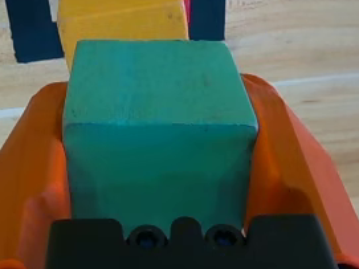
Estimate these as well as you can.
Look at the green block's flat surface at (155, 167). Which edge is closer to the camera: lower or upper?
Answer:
upper
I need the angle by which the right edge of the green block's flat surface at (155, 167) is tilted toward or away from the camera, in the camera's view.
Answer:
3° away
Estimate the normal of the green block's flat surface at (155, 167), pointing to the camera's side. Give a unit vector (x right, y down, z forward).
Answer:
x=0.08, y=0.62, z=-0.78
